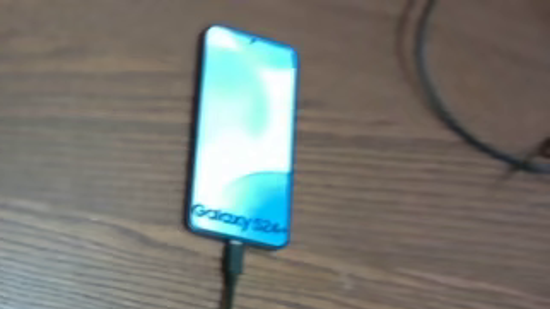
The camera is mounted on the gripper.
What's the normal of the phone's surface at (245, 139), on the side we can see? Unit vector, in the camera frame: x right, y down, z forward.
(0.58, -0.38, -0.72)
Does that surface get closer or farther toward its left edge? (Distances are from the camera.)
closer
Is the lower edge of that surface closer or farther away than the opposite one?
closer
